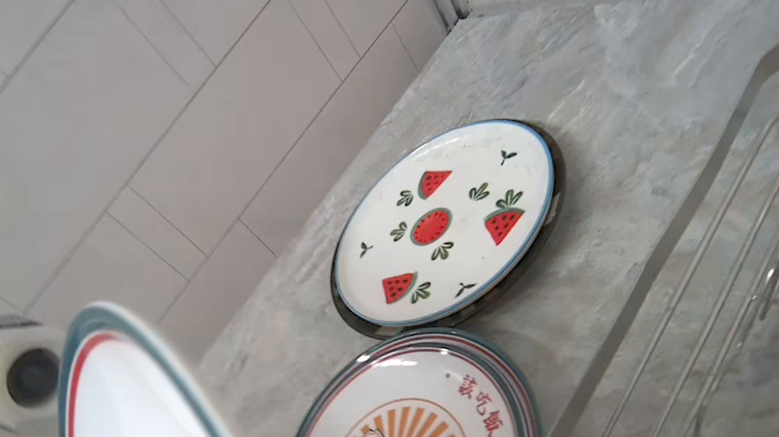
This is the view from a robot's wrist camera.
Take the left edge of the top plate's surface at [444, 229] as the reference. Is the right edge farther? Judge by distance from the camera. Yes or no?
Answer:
no
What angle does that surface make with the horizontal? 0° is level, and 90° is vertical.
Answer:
0°
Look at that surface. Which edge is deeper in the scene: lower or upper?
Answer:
upper
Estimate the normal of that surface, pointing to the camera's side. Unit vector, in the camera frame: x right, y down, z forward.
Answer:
x=-0.52, y=-0.64, z=-0.56
